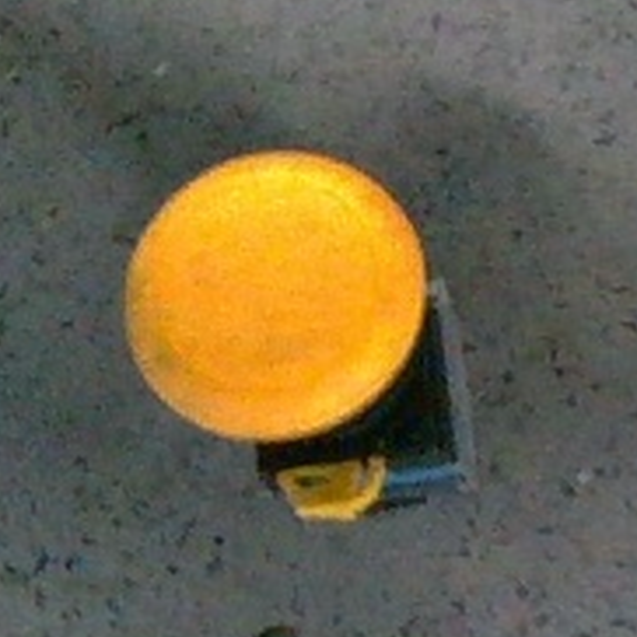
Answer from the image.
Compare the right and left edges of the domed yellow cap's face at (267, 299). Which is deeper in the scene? The left edge
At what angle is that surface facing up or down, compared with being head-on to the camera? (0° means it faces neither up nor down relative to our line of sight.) Up by 17 degrees
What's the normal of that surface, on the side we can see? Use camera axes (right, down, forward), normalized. [-0.23, -0.26, -0.94]
